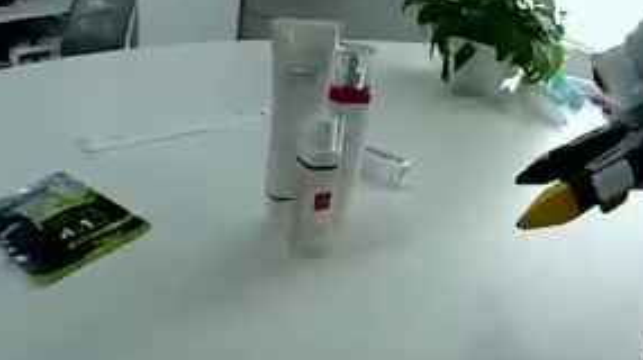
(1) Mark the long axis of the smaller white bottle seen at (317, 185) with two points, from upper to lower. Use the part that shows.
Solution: (320, 115) and (313, 256)
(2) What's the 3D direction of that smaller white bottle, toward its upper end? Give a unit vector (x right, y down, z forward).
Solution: x=0.06, y=-0.92, z=-0.39
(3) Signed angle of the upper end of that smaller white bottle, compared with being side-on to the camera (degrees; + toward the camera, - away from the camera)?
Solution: 24
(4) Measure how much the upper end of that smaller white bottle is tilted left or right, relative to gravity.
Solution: 5 degrees left
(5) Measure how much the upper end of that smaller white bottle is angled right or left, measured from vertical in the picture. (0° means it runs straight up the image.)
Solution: 3 degrees right
